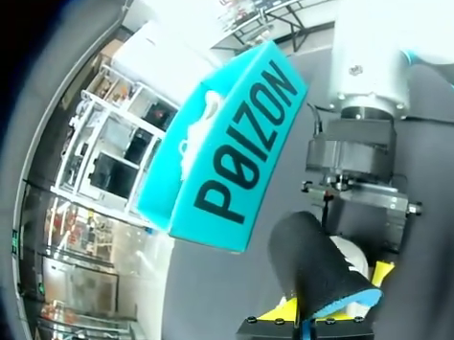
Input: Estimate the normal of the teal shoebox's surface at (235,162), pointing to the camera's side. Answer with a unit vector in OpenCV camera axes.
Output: (0.55, 0.02, -0.83)
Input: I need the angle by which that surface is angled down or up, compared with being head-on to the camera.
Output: 0°
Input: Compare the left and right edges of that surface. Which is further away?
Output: Right
